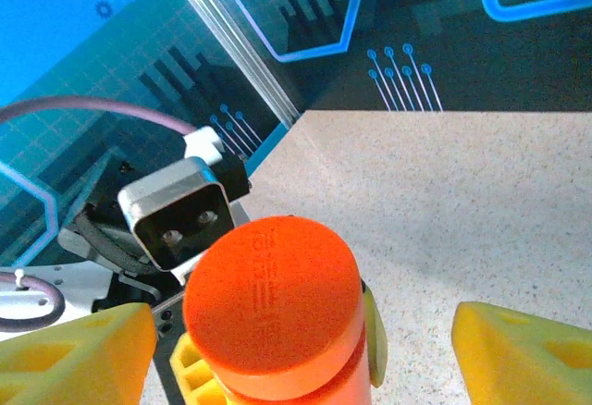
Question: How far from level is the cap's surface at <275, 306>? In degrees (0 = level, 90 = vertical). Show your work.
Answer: Normal (right, down, forward): [-0.13, -0.73, -0.67]
Up: [-0.54, -0.62, -0.58]
Result: 25°

